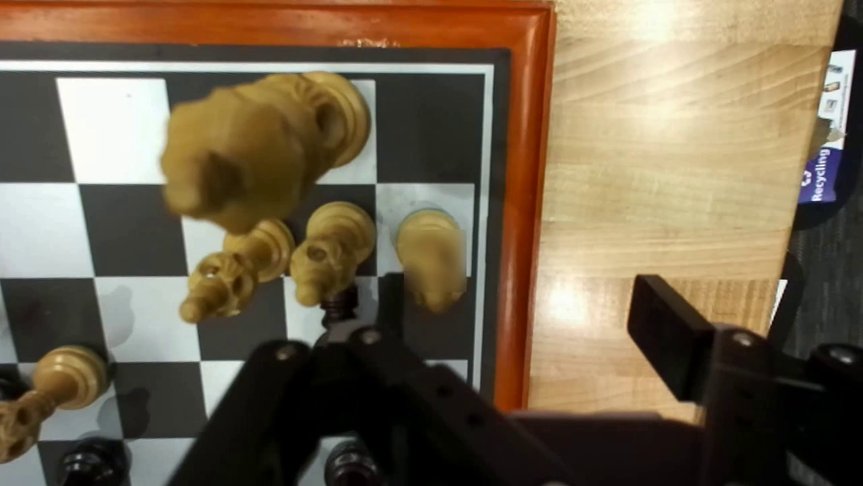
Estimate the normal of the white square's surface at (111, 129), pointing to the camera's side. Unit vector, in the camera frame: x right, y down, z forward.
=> [0.02, 0.30, -0.95]
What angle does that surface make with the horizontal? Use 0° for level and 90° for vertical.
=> 2°
